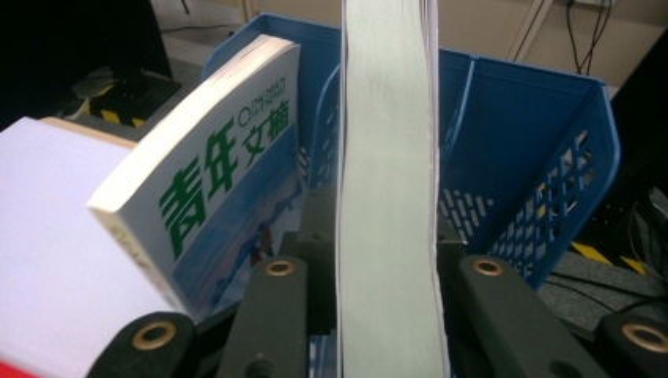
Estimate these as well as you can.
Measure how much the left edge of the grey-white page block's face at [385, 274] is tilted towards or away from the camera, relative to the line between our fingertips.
6° away
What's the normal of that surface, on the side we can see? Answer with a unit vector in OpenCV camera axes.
(-0.10, -0.28, -0.95)
